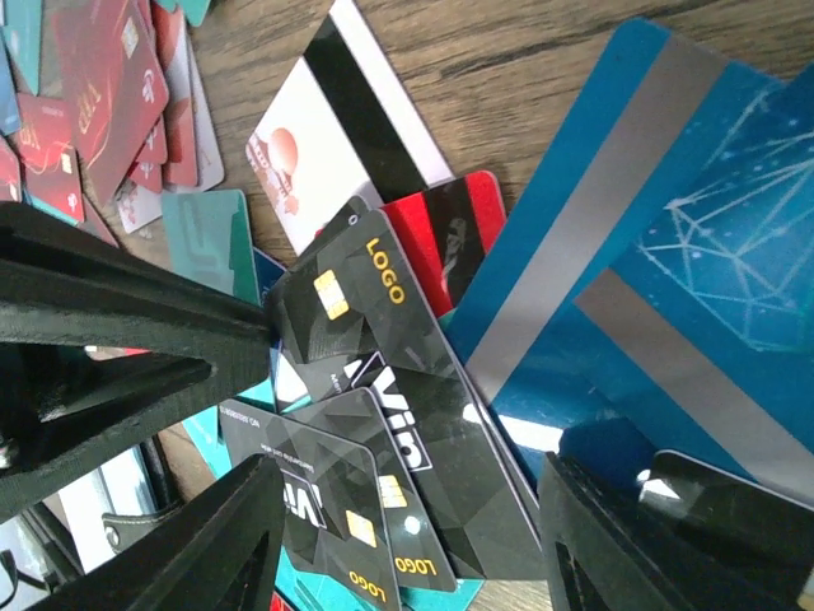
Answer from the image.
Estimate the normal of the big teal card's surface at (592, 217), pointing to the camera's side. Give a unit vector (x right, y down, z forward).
(-0.64, 0.21, -0.74)
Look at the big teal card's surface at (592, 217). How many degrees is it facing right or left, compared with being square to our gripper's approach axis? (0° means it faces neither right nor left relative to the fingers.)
39° left.
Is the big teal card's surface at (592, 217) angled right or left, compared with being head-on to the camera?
Left.
